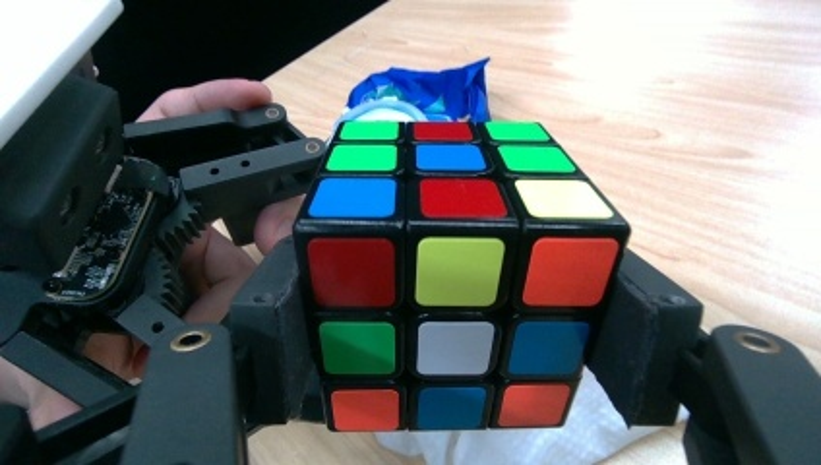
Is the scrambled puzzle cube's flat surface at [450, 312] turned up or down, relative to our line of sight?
Down
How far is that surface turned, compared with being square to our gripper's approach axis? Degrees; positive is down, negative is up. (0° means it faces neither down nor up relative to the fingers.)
11
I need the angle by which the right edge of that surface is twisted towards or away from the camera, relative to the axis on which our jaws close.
Away from the camera by 2°
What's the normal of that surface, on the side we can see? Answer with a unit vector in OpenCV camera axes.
x=0.04, y=0.48, z=-0.87
